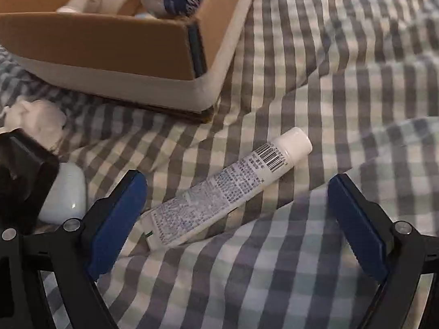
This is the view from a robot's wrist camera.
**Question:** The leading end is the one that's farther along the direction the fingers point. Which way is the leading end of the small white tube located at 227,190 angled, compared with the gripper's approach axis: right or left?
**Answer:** Right

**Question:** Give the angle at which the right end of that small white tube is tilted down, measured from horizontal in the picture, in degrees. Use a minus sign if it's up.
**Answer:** -33

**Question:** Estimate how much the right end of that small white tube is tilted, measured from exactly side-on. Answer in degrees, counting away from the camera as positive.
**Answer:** -7

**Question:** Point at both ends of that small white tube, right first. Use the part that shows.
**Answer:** 306,135 and 144,239

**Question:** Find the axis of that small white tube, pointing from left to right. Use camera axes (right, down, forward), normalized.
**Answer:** x=0.83, y=-0.55, z=-0.07

